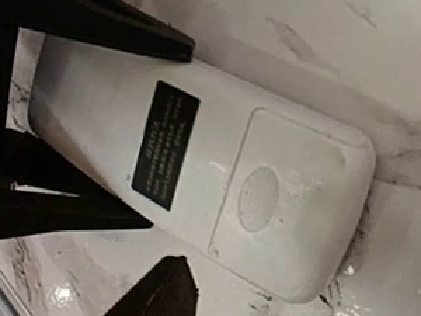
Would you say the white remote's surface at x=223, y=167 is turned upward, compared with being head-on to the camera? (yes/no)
No
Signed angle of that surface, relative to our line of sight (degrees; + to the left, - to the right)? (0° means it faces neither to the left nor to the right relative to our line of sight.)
32
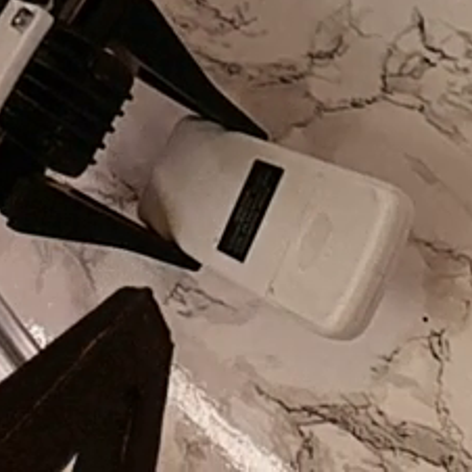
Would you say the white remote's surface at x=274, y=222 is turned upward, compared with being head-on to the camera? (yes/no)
Yes
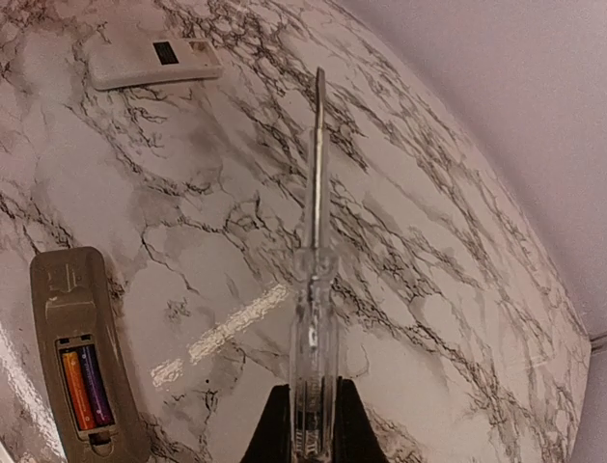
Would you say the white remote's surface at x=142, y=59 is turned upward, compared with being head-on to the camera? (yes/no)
Yes
